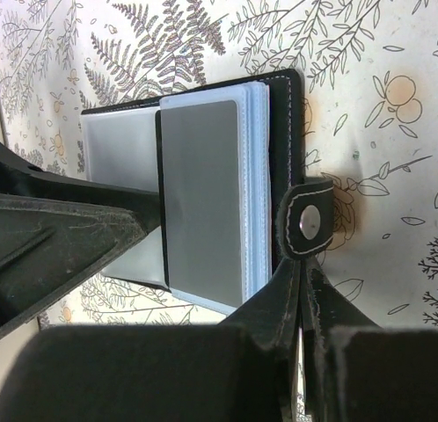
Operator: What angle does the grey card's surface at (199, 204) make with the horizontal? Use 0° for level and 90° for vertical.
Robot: 1°
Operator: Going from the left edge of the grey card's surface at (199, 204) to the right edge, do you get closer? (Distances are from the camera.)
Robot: Yes
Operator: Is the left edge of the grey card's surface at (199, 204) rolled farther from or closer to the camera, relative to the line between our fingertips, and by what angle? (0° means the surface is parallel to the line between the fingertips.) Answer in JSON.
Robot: {"direction": "farther", "degrees": 34}
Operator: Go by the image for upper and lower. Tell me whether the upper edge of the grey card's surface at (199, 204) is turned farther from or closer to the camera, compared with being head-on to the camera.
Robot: Closer
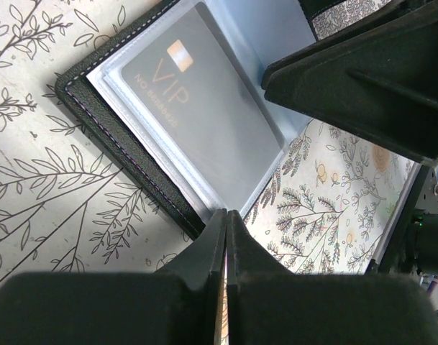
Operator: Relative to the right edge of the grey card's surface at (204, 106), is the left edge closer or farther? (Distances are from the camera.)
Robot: Closer
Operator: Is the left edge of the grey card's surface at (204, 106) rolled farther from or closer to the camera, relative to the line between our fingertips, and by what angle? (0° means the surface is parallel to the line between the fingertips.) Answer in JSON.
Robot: {"direction": "closer", "degrees": 43}
